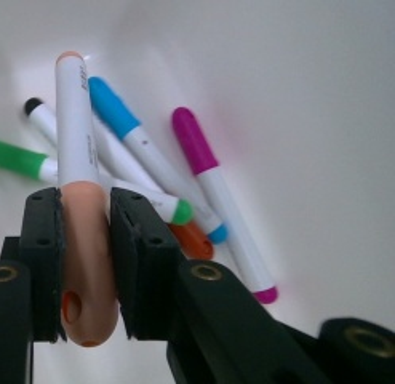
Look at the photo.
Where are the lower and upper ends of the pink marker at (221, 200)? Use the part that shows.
(270, 303) and (177, 109)

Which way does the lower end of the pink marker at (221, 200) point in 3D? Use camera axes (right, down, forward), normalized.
x=0.40, y=0.91, z=0.01

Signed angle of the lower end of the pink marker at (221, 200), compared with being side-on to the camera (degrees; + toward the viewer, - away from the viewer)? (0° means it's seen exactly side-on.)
-4

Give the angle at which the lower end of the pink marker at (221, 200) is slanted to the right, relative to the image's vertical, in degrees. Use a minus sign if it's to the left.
26

